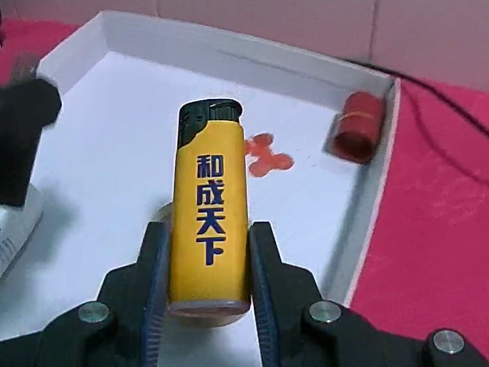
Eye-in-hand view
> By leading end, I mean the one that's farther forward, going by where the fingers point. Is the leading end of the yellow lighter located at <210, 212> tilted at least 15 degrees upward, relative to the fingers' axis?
yes
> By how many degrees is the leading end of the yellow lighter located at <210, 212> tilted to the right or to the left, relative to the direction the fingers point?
0 degrees
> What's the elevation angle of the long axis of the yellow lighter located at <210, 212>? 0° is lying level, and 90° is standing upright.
3 degrees
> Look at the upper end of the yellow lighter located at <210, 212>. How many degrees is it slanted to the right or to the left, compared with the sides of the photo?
0 degrees
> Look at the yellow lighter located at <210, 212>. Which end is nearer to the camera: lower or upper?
lower
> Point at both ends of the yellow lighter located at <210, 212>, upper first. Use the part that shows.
<209, 99> and <210, 325>
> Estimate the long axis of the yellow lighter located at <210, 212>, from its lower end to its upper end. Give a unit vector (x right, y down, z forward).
[-0.06, -0.83, 0.56]
